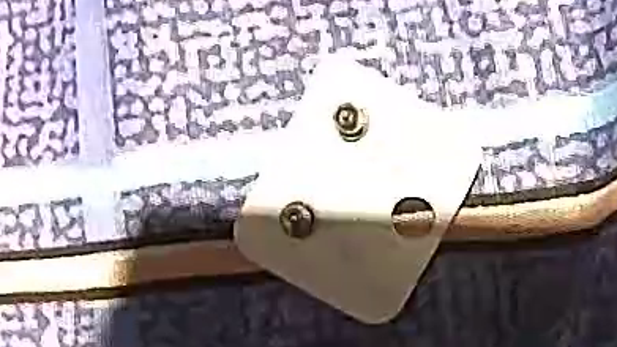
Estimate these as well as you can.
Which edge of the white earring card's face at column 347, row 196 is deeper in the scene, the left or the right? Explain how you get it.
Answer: Normal (right, down, forward): [-0.21, -0.22, -0.95]
Result: left
